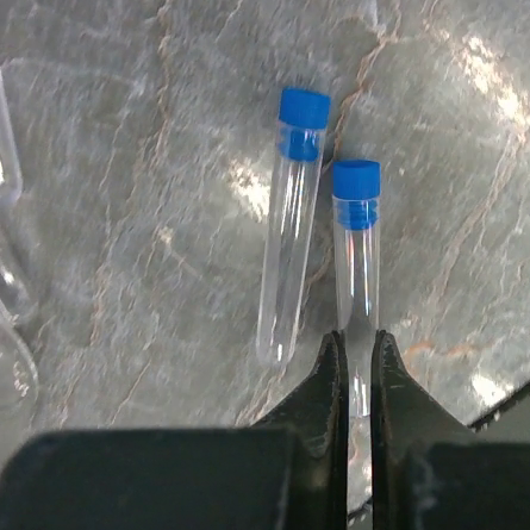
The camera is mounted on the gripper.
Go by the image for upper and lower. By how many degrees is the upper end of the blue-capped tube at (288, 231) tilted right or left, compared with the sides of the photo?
7 degrees right.
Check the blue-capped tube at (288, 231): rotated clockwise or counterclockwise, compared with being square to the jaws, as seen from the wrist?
Clockwise.
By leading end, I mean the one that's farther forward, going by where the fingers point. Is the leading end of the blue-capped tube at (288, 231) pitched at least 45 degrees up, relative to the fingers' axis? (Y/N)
Y
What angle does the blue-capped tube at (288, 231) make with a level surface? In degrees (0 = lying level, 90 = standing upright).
5 degrees.
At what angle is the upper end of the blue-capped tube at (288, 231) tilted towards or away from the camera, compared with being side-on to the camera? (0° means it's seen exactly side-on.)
27 degrees towards.
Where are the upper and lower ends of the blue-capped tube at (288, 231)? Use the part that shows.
(306, 90) and (273, 365)
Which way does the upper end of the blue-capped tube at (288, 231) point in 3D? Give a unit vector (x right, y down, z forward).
x=0.08, y=-0.87, z=-0.48
